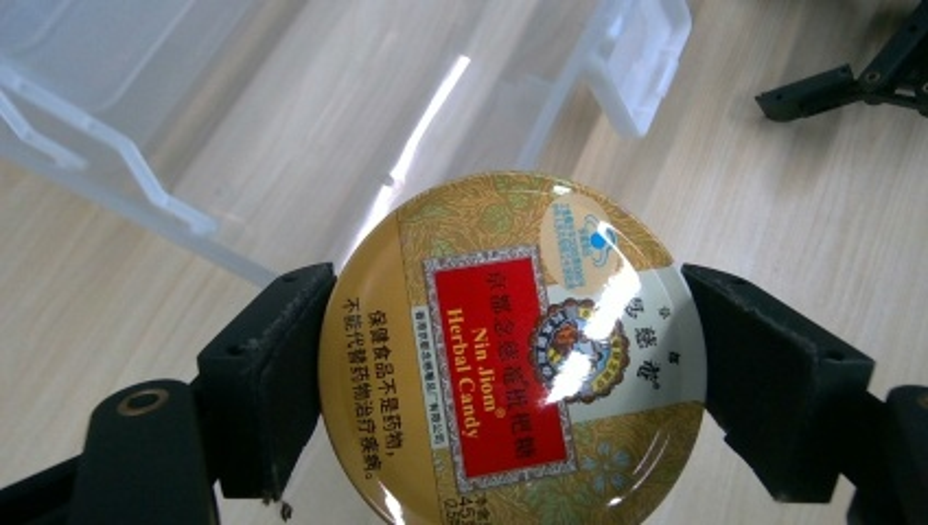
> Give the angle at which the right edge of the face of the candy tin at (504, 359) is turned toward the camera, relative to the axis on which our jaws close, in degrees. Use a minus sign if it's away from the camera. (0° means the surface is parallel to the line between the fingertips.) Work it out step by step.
Normal (right, down, forward): x=0.02, y=-0.12, z=-0.99
Line between the fingertips: x=1.00, y=0.00, z=0.00
Result: -1
